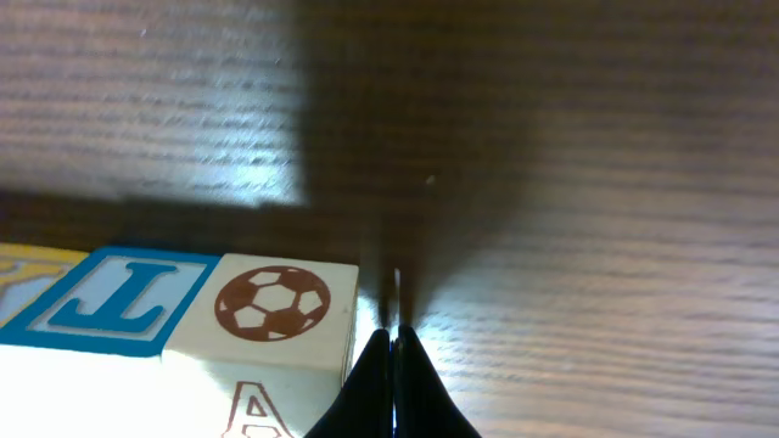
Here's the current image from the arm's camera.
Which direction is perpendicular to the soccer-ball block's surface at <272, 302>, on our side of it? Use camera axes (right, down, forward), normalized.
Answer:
[0.08, -0.81, -0.58]
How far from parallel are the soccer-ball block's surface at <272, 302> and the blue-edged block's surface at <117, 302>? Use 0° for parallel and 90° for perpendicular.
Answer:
1°
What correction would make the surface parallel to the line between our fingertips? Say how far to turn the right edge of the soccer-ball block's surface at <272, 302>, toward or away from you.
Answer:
turn it toward me by 4°
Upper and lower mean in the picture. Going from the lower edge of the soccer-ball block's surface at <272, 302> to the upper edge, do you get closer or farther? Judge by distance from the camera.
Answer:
farther
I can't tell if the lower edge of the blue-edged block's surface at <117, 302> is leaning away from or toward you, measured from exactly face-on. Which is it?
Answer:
toward
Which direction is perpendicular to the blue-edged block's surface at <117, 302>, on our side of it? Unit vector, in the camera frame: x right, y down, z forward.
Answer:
[0.07, -0.81, -0.58]
